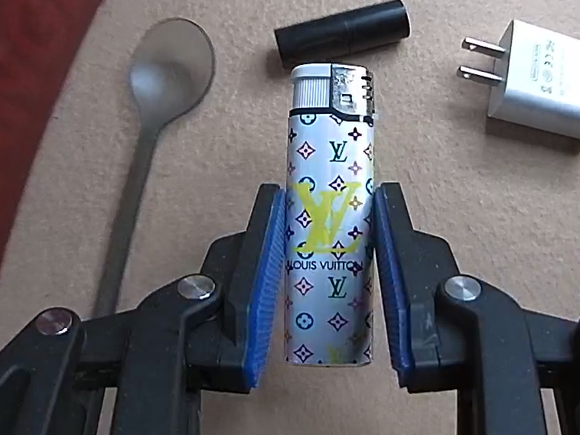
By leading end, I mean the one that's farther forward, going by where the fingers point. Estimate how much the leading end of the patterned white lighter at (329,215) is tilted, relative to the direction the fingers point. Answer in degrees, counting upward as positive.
57
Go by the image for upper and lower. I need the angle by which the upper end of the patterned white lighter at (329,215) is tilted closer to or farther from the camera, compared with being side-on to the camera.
2° farther
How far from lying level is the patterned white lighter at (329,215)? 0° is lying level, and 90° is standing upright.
7°
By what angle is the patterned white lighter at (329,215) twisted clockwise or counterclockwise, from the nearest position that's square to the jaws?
2° CW
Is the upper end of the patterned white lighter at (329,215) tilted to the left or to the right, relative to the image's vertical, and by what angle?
2° right
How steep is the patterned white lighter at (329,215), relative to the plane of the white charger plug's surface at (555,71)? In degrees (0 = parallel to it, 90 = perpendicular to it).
6°
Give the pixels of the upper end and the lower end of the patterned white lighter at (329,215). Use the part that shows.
(335,63) and (324,365)
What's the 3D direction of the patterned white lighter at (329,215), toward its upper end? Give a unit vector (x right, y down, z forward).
x=0.05, y=-1.00, z=0.02
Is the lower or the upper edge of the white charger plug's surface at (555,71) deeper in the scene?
Upper
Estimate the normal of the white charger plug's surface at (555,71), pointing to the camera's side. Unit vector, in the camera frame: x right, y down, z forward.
x=-0.09, y=-0.12, z=-0.99
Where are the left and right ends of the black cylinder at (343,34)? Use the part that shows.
(278,51) and (408,18)
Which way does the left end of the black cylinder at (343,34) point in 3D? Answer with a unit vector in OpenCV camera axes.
x=-0.96, y=0.25, z=0.09
